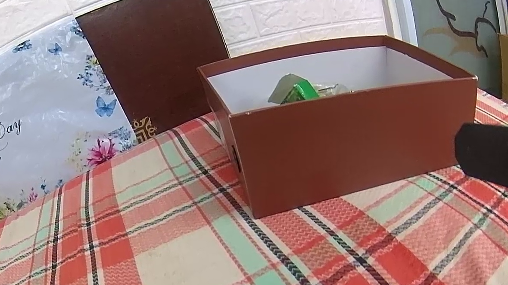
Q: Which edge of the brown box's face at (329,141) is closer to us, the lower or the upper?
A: The upper edge
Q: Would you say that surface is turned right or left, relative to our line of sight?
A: Right
